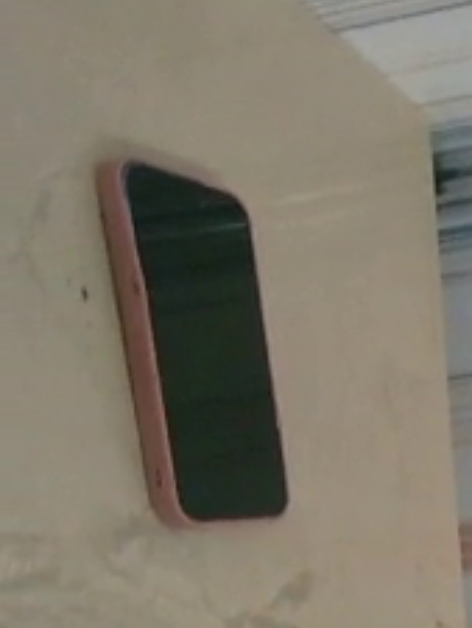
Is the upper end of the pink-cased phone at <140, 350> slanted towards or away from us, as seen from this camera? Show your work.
Ends: upper <109, 159>; lower <168, 528>
Axis, lower to upper (right, down, forward): [-0.09, -0.98, 0.19]
Result: away from us
